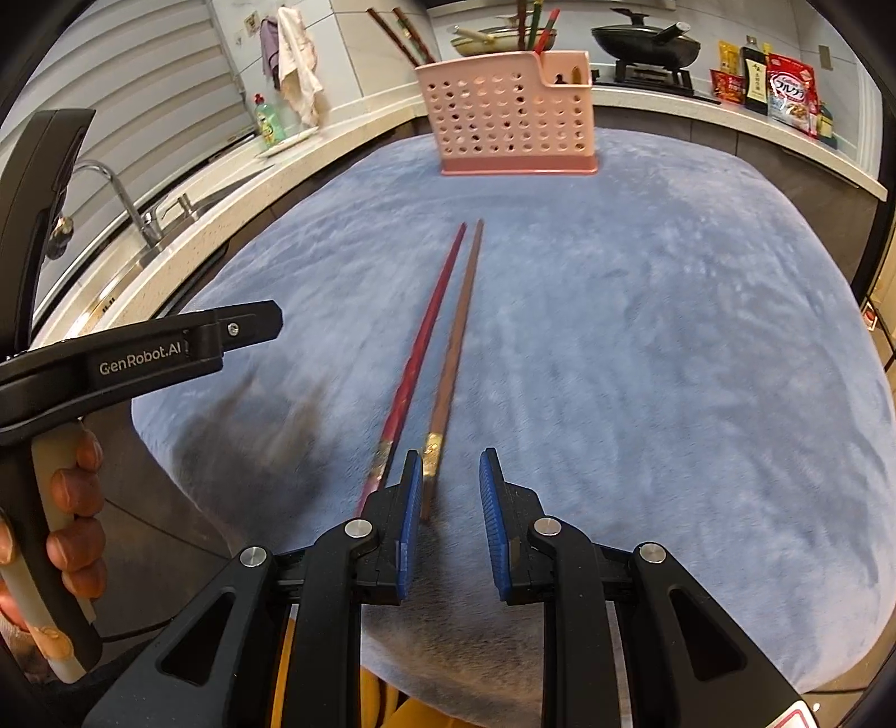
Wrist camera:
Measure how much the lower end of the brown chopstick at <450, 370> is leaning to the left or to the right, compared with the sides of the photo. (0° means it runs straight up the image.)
11° left.

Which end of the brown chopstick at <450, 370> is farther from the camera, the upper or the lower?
Upper.

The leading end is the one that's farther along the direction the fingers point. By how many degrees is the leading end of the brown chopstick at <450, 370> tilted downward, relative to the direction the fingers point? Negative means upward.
-38

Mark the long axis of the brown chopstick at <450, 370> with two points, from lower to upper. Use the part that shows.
<419, 520> and <480, 219>

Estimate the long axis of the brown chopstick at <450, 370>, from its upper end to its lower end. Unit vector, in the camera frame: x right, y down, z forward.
x=-0.16, y=0.77, z=-0.62

